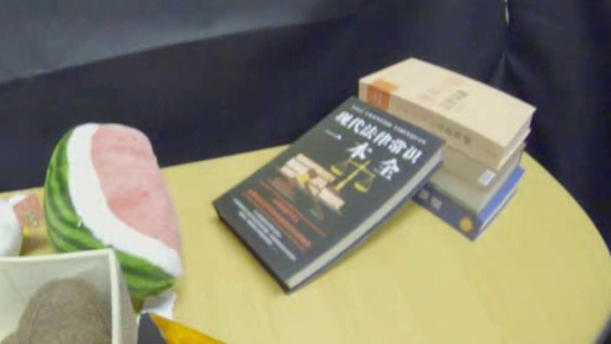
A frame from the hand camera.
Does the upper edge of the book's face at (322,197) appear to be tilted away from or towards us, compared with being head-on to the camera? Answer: Away
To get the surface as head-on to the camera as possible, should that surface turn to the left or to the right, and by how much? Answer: Turn it 10 degrees right
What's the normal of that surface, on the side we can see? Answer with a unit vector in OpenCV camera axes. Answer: [-0.19, -0.63, -0.75]
